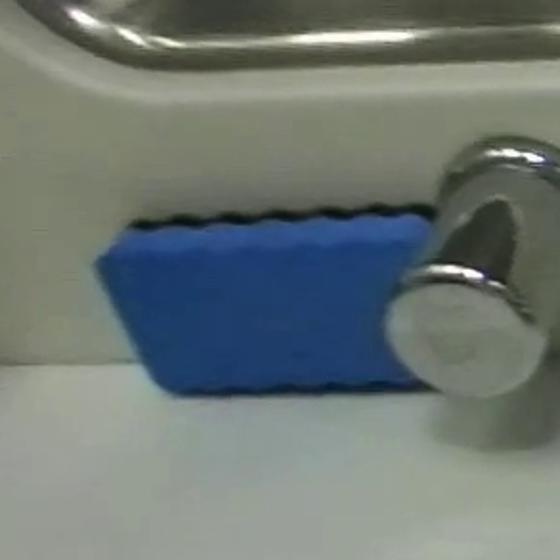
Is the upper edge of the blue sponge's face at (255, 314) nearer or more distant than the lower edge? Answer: nearer
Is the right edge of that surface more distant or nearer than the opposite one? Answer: nearer
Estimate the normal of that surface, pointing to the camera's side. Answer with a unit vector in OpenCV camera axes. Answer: [-0.40, 0.47, -0.78]
